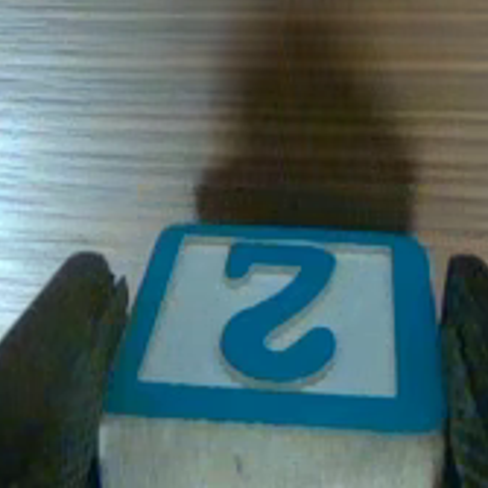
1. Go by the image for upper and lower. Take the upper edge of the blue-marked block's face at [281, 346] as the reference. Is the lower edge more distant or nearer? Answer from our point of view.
nearer
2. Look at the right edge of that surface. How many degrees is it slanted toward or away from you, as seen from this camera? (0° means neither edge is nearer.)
0 degrees
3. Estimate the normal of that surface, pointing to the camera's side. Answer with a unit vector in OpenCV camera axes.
(-0.02, -0.77, -0.63)
